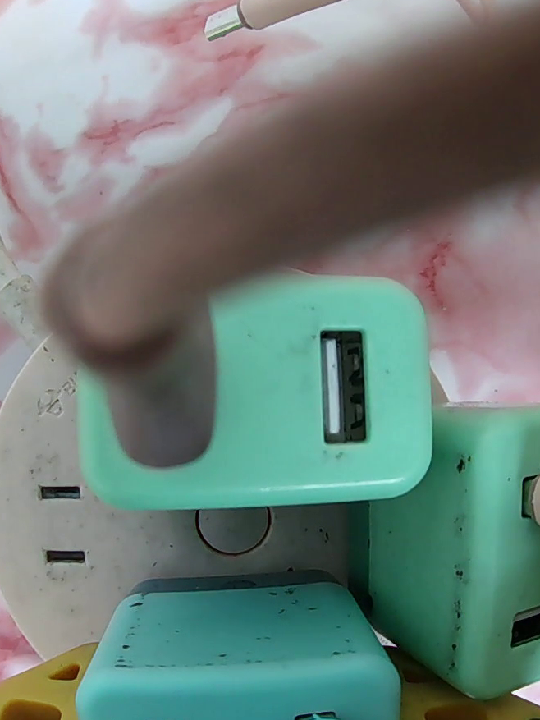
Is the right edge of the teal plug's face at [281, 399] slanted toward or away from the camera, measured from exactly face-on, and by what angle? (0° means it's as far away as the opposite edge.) 8° away
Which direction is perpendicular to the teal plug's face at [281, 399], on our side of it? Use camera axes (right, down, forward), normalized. x=0.12, y=-0.08, z=-0.99
